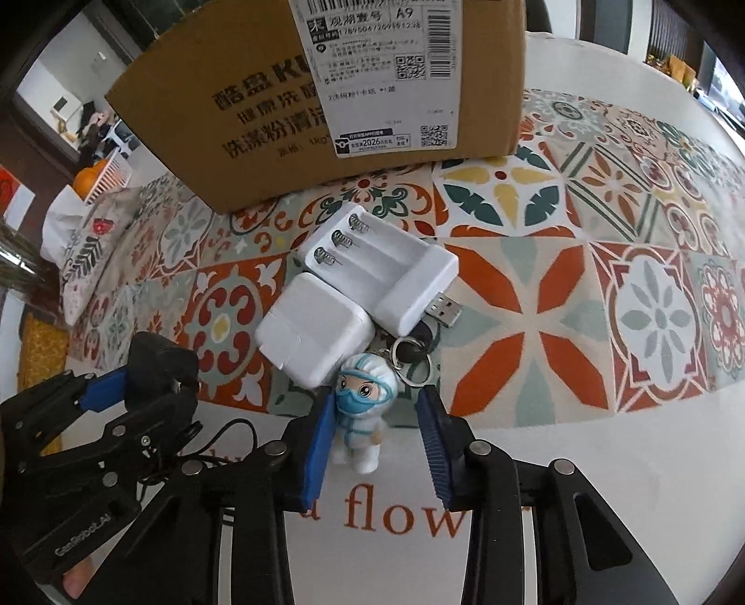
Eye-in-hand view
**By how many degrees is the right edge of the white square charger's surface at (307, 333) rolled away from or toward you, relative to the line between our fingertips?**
Toward by 11°

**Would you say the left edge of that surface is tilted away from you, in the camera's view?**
Yes

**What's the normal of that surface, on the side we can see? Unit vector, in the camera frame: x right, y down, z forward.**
(-0.20, -0.34, -0.92)

